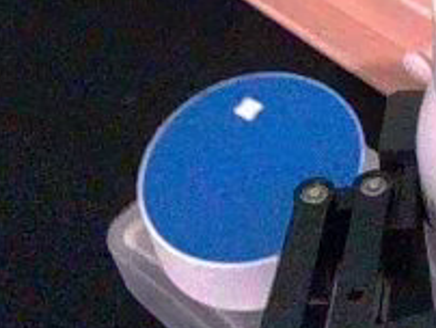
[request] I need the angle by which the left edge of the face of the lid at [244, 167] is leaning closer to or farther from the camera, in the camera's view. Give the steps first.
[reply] Normal (right, down, forward): [-0.19, -0.55, -0.82]
Result: Farther from the camera by 12°
